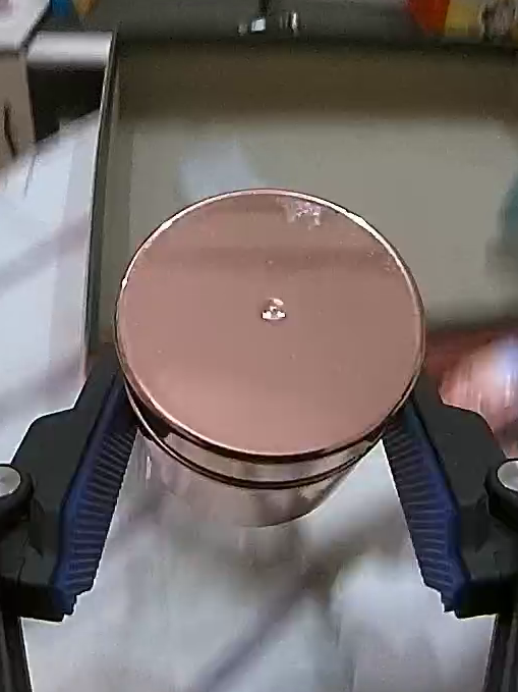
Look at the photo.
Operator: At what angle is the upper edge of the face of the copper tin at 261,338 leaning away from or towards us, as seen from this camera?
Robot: 22 degrees away.
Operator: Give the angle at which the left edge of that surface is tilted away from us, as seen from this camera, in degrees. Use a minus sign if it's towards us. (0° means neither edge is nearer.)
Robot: 3
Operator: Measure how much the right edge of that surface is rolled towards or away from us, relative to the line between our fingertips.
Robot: 4 degrees towards.
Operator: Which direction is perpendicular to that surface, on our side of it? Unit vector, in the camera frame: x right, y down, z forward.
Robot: (-0.04, -0.36, -0.93)
